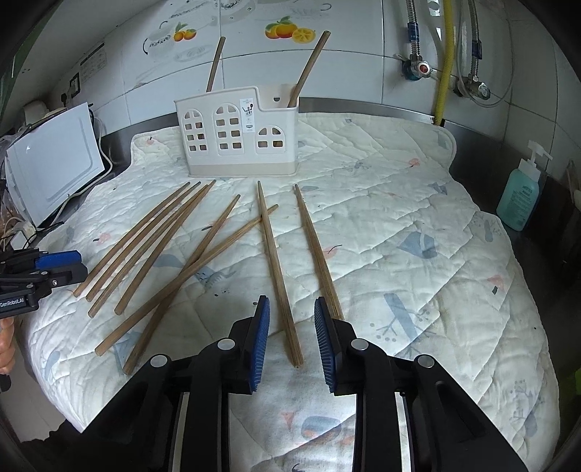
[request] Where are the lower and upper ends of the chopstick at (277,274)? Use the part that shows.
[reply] (298,367) and (257,181)
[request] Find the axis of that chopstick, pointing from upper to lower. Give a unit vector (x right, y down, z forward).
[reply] x=0.20, y=0.62, z=-0.76
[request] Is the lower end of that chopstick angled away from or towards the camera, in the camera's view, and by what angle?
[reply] 51° towards
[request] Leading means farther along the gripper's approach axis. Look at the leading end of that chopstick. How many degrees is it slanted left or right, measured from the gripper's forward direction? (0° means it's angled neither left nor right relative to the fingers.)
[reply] 13° left
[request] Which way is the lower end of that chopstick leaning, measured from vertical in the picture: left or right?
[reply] right
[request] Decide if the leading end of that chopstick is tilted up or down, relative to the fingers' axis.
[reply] up
